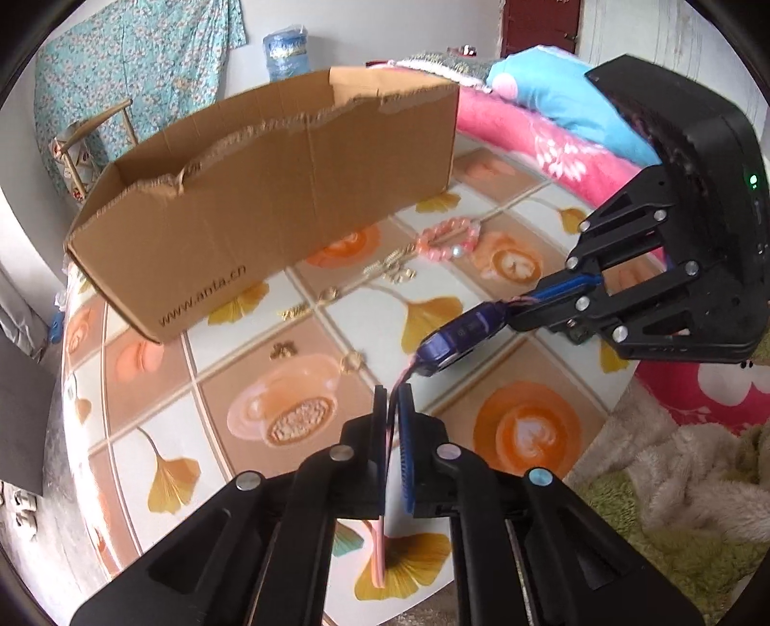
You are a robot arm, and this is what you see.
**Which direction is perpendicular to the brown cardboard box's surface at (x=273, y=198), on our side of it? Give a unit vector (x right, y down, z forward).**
(0.60, 0.67, -0.45)

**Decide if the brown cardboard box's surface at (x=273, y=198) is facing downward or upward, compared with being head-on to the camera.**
Downward

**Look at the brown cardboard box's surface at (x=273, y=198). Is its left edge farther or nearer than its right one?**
Nearer

